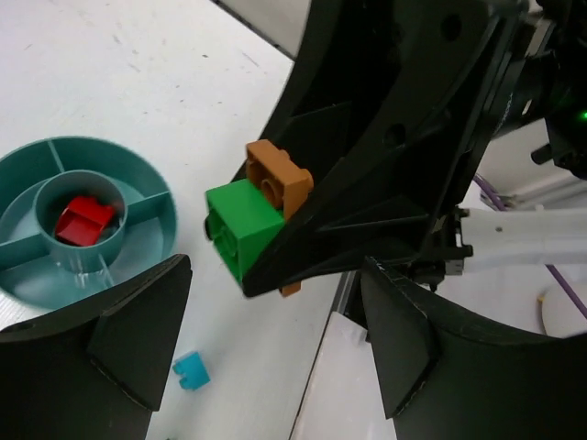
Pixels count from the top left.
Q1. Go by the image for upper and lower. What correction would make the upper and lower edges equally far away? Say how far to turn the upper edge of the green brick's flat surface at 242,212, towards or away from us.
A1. turn it 46° towards us

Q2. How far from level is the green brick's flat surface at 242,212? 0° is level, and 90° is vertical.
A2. 35°

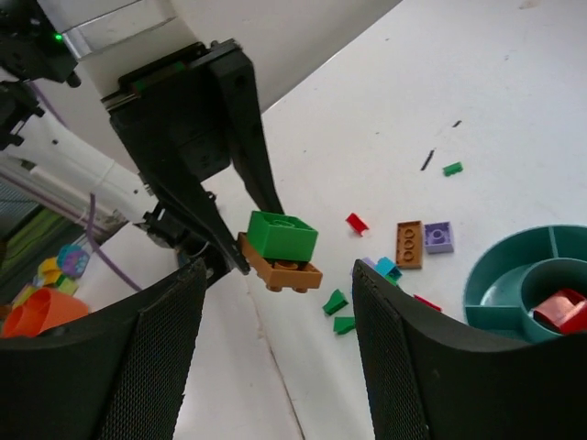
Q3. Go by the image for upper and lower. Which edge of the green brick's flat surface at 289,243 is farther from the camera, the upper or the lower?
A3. lower

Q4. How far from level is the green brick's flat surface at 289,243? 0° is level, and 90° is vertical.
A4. 73°

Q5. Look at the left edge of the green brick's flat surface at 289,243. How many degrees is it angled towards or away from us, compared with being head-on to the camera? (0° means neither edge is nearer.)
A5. 24° towards

